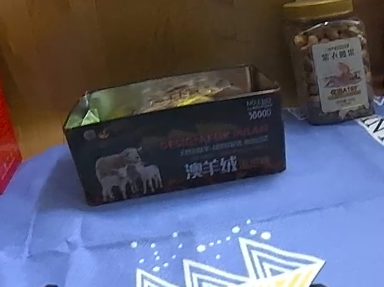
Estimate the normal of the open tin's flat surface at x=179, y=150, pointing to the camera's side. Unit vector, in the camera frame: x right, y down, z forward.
x=0.11, y=0.38, z=-0.92
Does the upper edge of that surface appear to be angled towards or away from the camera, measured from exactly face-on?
towards
